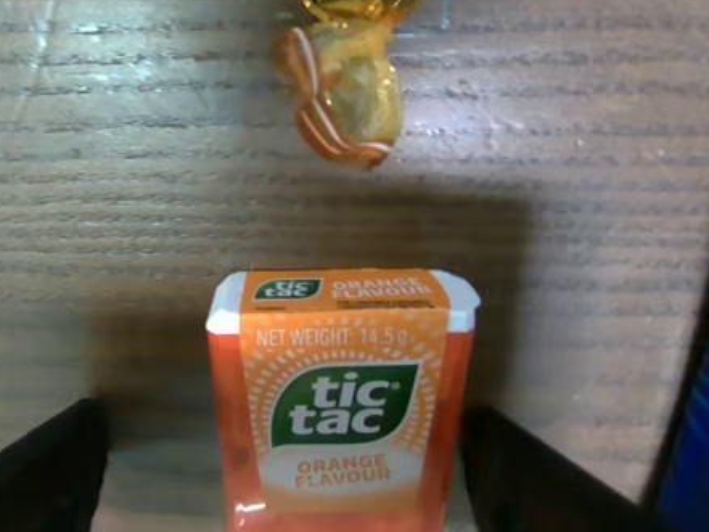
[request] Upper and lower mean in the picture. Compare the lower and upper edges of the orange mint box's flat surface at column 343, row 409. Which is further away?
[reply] lower
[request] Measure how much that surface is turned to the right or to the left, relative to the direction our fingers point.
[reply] 4 deg right
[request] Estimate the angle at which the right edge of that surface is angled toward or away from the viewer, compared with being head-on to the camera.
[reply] 8 deg away
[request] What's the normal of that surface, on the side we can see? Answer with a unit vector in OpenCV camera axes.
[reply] (0.15, 0.39, -0.91)
